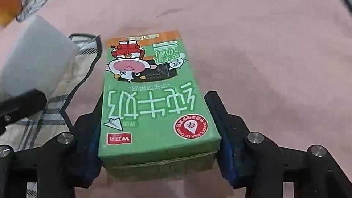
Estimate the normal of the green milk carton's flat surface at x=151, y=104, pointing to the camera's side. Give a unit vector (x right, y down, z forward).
x=0.03, y=-0.66, z=-0.75
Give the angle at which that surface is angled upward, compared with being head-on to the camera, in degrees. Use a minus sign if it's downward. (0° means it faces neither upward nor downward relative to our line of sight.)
40
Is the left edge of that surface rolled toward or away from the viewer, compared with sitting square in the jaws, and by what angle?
2 degrees away
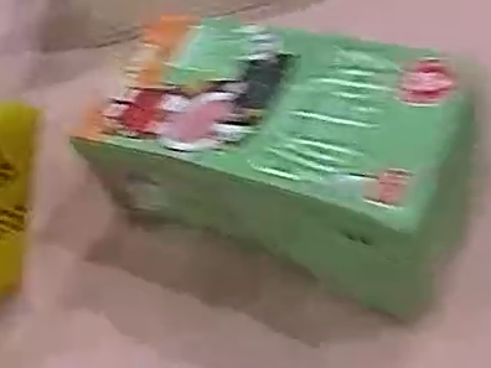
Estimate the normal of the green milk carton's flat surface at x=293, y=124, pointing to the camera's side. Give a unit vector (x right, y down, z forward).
x=-0.22, y=-0.66, z=-0.71
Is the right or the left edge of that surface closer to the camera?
right
